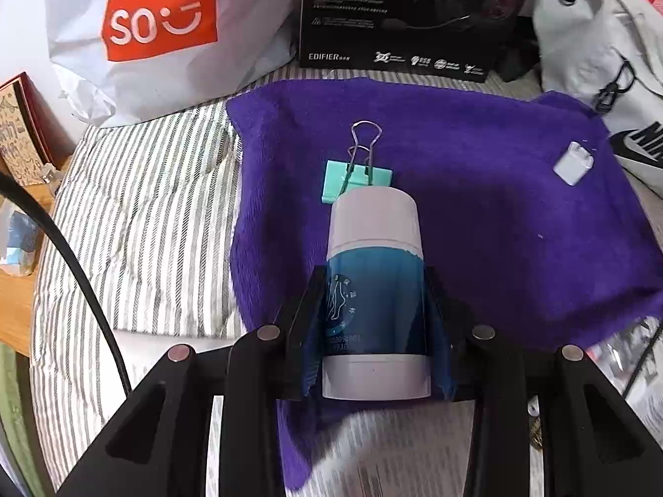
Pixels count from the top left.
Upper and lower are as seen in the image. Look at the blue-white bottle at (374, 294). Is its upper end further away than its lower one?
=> yep
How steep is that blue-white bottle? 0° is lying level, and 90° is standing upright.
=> 2°
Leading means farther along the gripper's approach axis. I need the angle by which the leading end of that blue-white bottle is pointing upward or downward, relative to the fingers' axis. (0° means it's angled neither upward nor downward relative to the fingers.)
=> upward by 45°
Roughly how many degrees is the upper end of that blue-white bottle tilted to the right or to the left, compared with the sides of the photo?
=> to the left by 3°
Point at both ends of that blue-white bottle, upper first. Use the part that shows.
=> (368, 186) and (380, 401)
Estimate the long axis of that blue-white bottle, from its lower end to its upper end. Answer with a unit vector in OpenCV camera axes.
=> (0.00, -0.94, 0.34)
